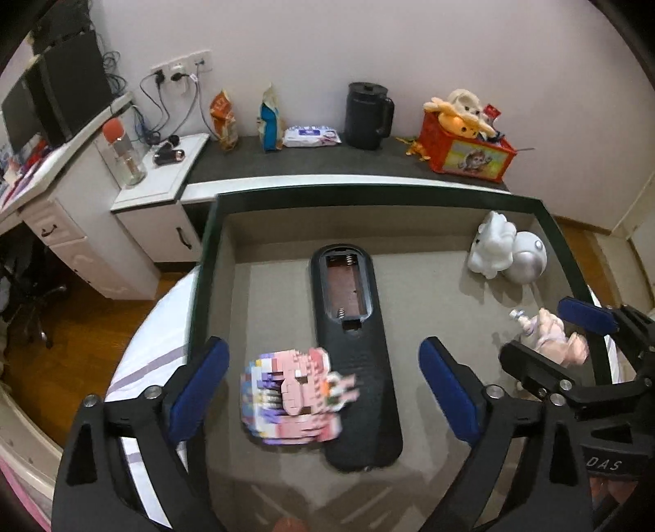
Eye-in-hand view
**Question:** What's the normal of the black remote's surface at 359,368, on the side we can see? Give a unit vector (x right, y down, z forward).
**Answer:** (0.06, -0.50, -0.86)

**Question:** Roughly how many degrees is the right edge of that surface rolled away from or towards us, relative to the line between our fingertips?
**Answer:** Away by 1°.

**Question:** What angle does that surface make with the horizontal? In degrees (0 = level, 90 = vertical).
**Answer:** 2°.

